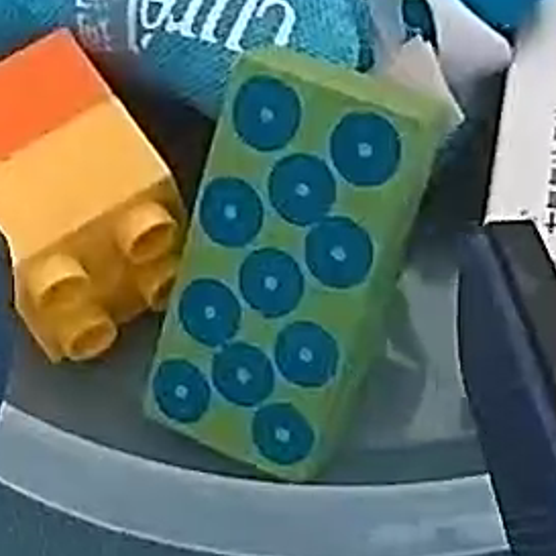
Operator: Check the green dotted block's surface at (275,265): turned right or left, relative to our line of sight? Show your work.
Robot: Normal (right, down, forward): (-0.39, 0.25, -0.89)
Result: Left.
